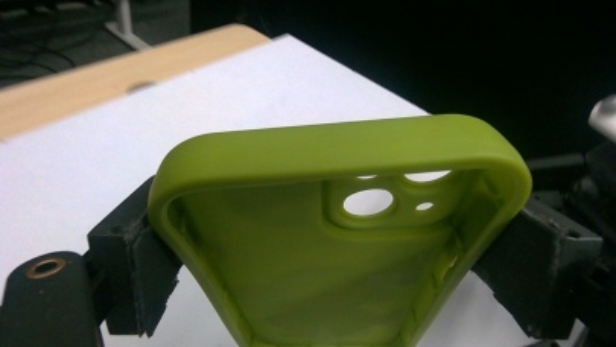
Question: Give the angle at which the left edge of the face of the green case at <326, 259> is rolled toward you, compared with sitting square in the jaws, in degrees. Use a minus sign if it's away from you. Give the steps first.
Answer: Normal (right, down, forward): (0.09, 0.68, -0.73)
Line between the fingertips: (1.00, 0.00, 0.04)
Result: 4

